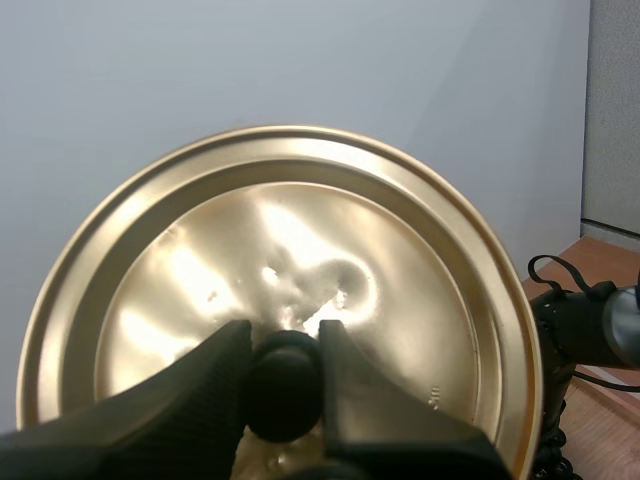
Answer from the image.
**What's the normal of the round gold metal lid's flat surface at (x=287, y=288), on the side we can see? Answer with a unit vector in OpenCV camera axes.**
x=0.00, y=-0.08, z=-1.00

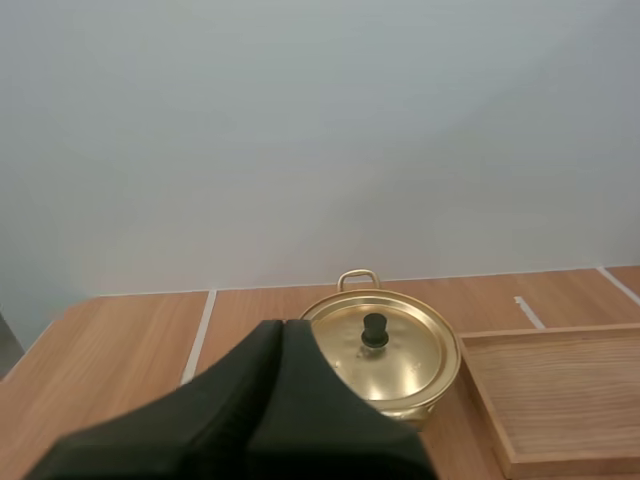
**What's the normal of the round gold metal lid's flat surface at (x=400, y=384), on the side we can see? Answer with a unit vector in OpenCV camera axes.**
x=-0.01, y=-0.87, z=-0.50

